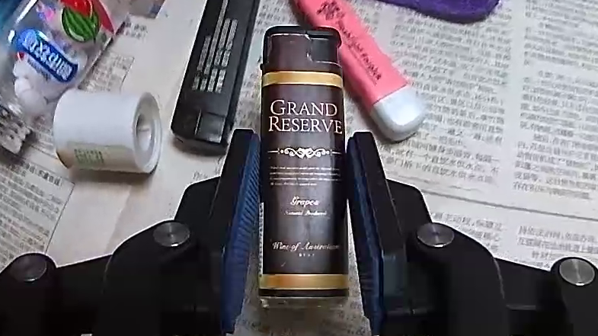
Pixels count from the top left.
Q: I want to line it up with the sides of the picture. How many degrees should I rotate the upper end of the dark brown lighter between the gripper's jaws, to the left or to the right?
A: turn it left by 1 degree
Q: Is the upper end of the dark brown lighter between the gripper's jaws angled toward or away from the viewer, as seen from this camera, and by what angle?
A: away by 11 degrees
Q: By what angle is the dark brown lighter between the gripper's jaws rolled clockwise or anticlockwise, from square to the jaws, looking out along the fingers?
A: clockwise by 1 degree
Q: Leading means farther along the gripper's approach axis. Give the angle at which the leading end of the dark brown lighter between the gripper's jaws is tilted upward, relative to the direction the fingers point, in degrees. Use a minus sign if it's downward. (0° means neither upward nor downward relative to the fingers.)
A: 48
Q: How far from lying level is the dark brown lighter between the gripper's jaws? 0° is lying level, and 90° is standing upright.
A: 6 degrees
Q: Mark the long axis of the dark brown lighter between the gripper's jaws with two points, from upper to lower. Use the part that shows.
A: [304, 26] and [300, 303]
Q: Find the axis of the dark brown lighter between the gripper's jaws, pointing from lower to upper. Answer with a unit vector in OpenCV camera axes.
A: (0.02, -0.98, 0.18)
